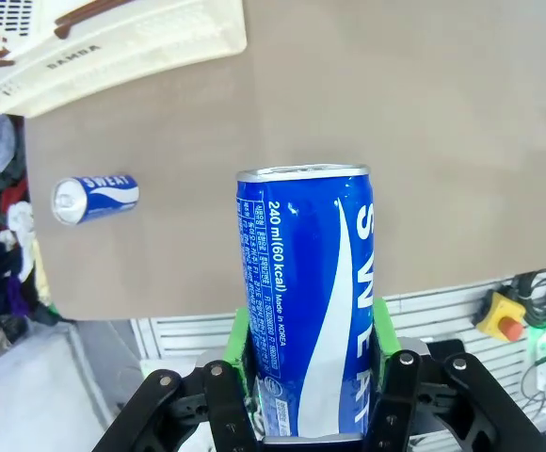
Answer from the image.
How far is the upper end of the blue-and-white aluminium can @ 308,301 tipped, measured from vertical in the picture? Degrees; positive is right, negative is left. -6
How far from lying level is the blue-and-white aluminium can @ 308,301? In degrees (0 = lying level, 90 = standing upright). 1°
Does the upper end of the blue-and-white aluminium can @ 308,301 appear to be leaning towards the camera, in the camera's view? yes
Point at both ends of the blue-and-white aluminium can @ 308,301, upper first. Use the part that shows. 294,166 and 321,436
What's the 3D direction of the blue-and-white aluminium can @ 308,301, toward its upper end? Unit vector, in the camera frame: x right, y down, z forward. (-0.11, -0.98, -0.16)
